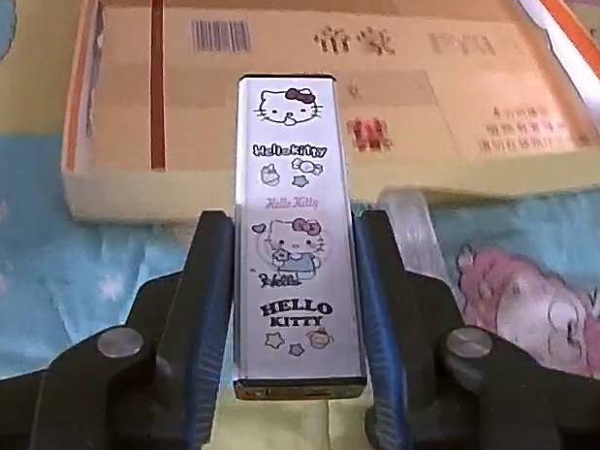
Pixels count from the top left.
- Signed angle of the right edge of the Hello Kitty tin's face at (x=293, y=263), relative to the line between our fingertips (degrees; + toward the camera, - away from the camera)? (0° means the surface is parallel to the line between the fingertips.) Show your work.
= Normal (right, down, forward): x=0.05, y=-0.44, z=-0.89
Line between the fingertips: x=1.00, y=0.00, z=0.02
Result: -2
